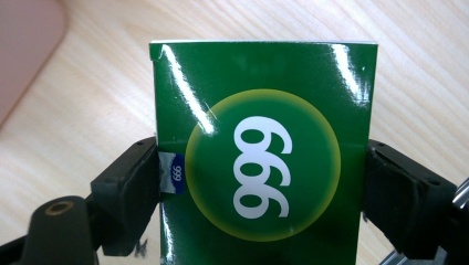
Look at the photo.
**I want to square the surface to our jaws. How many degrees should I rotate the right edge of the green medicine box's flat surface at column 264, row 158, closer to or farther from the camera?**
Turn it 3° farther from the camera

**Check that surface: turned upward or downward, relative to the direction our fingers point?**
Up

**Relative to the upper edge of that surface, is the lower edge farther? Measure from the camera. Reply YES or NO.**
YES

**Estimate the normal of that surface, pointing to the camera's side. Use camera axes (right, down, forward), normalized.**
(-0.05, 0.15, -0.99)

